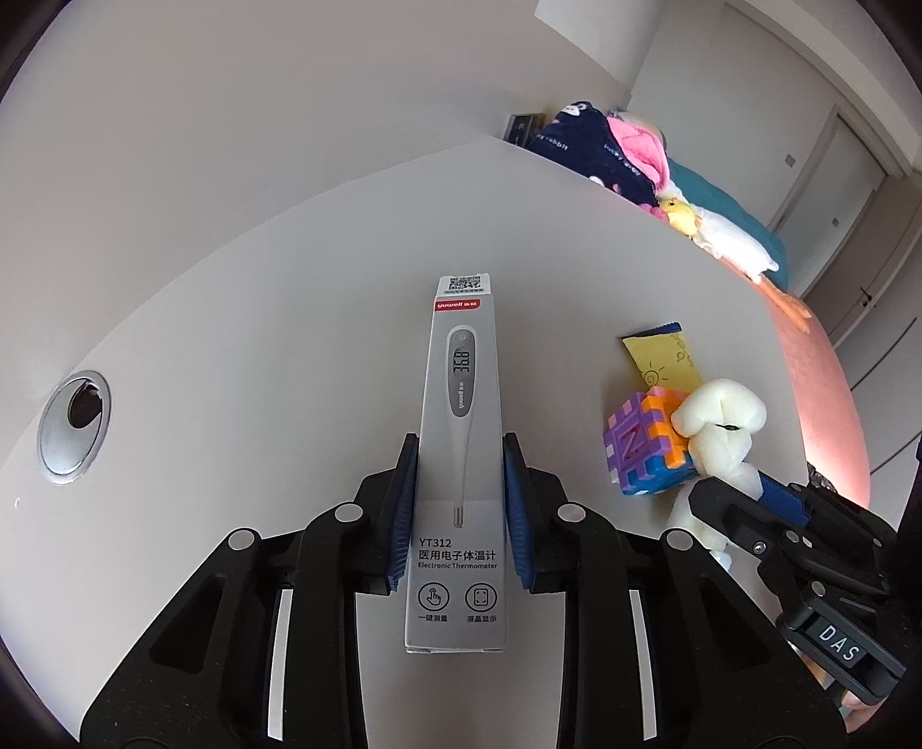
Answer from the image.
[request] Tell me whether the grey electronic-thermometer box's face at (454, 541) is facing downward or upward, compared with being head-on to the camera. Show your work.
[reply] Normal (right, down, forward): [-0.02, -0.60, -0.80]
Result: up
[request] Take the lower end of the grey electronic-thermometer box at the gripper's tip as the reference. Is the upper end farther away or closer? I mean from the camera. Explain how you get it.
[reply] Ends: upper (462, 274); lower (456, 653)
Axis, lower to upper (right, down, forward): [0.01, -0.79, 0.61]
Result: farther away
